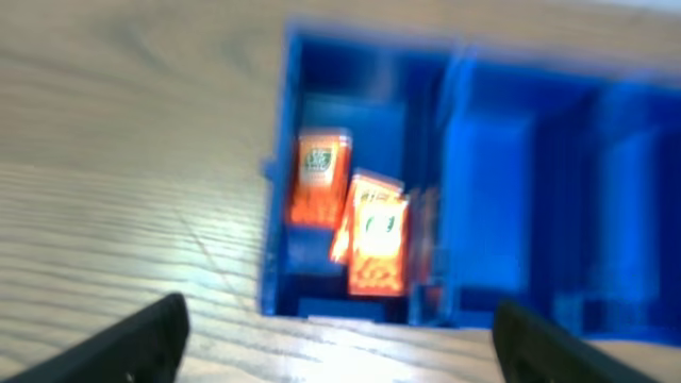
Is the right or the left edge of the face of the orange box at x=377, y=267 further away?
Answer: the right edge
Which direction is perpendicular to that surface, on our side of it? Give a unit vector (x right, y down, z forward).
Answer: [0.10, 0.07, -0.99]
